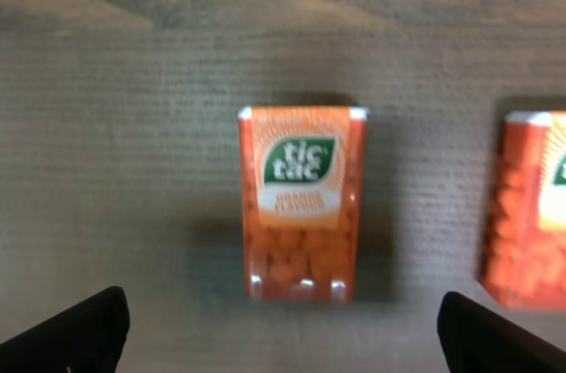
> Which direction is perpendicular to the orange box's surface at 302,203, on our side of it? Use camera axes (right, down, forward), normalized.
[-0.04, 0.29, -0.96]
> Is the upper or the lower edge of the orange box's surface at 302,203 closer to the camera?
the upper edge
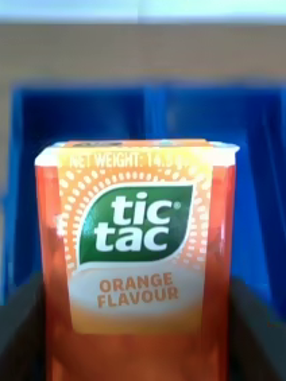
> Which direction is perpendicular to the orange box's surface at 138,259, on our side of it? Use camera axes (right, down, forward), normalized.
[0.05, 0.18, -0.98]
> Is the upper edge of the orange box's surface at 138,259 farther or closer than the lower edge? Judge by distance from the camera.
closer
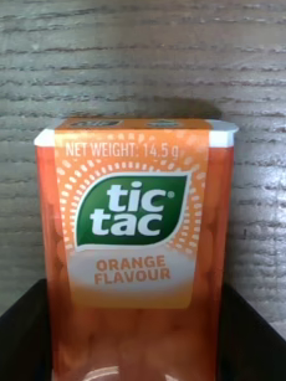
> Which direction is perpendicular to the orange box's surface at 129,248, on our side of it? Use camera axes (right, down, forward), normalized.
[0.01, 0.27, -0.96]
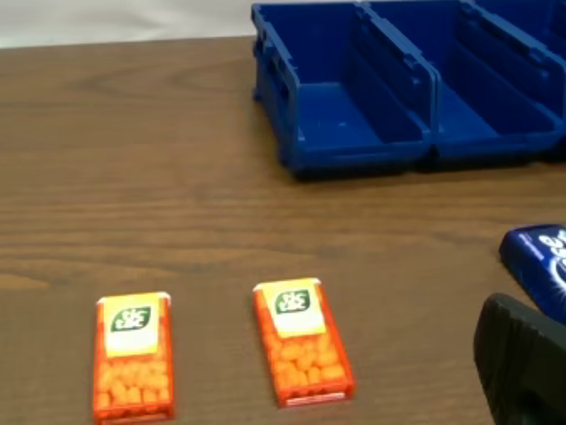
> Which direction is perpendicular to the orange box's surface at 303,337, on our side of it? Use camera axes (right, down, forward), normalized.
[0.07, -0.70, -0.72]
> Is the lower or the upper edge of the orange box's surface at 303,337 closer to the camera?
the lower edge
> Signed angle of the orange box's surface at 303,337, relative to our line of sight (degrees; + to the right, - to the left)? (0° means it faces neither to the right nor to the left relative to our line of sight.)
7
